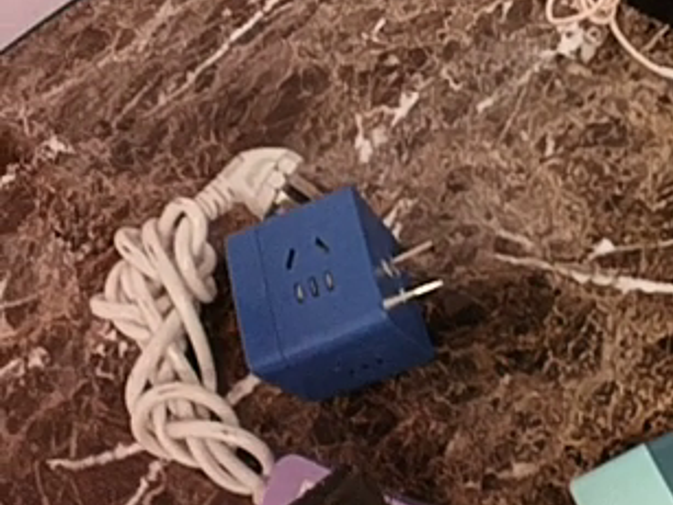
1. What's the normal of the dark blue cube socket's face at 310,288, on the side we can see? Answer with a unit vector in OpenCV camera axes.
x=-0.40, y=-0.35, z=-0.85
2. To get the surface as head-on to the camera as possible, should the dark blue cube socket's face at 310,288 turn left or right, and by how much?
Turn it right by 27°.
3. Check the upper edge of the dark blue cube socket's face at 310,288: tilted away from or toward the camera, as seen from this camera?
Away from the camera.
